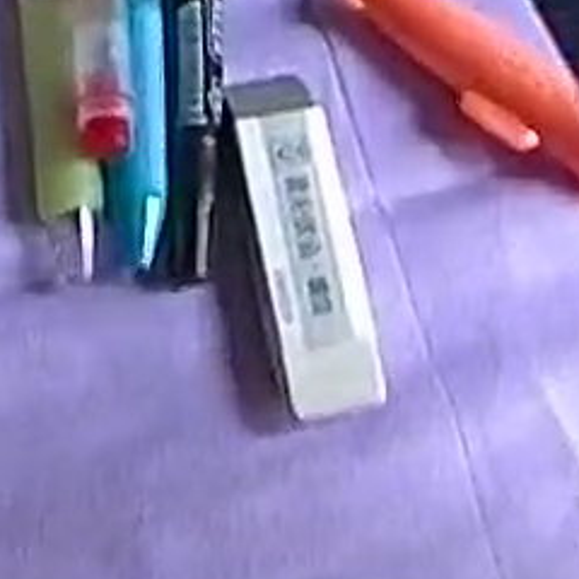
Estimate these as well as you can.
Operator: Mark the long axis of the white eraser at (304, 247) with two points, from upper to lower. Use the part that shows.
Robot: (264, 78) and (340, 415)
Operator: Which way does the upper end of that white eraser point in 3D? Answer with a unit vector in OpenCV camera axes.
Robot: (-0.22, -0.95, 0.21)
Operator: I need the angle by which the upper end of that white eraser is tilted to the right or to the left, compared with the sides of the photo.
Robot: 13 degrees left.
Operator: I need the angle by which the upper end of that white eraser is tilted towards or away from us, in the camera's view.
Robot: 14 degrees away.
